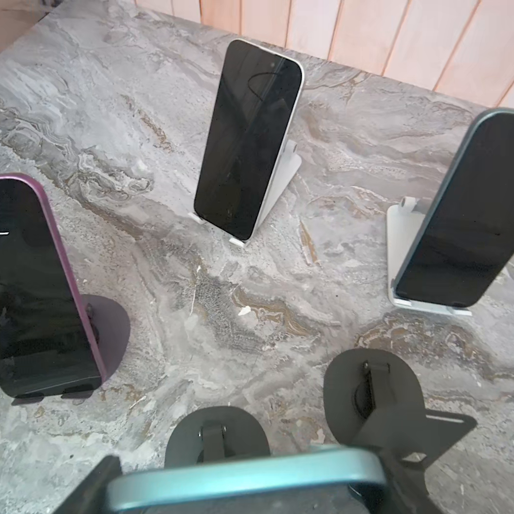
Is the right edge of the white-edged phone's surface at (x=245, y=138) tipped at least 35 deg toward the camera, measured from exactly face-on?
no
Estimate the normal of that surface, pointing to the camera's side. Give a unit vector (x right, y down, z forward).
(-0.40, 0.33, -0.86)
